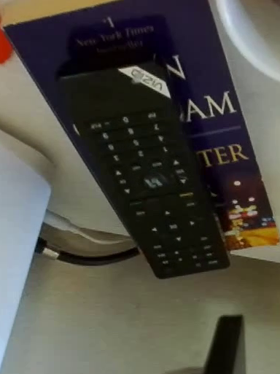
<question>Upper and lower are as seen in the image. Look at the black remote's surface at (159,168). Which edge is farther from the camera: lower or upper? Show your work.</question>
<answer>Normal (right, down, forward): x=-0.09, y=0.65, z=-0.75
Result: lower</answer>
